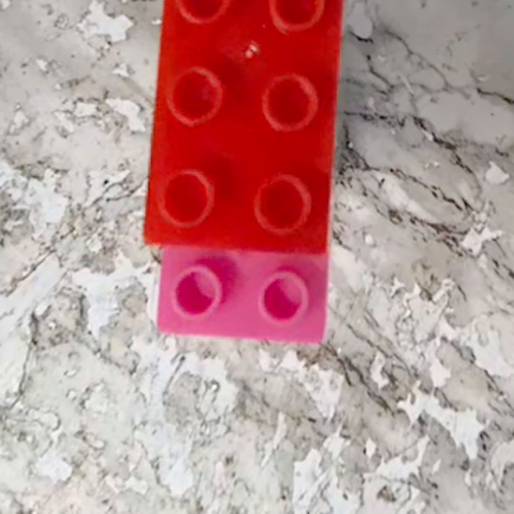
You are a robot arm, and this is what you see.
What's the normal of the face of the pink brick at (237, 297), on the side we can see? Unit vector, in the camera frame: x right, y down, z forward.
[-0.08, 0.10, -0.99]

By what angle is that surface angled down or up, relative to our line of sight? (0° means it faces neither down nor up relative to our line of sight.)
Down by 8°

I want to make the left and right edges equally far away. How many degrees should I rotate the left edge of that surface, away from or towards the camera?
Turn it towards the camera by 6°

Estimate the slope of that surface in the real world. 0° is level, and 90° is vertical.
3°

